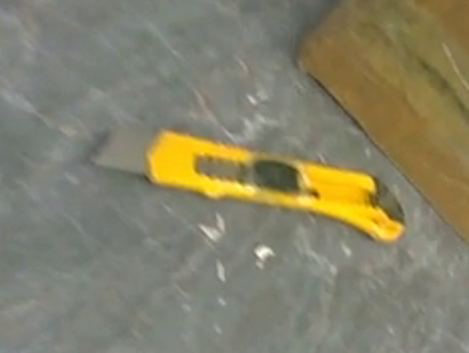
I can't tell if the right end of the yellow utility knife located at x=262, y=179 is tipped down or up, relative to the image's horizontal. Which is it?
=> Down
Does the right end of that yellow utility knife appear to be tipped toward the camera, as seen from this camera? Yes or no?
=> No
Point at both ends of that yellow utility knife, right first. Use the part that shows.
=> x=408, y=210 and x=97, y=143
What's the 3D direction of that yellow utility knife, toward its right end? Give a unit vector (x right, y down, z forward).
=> x=0.89, y=0.18, z=0.41
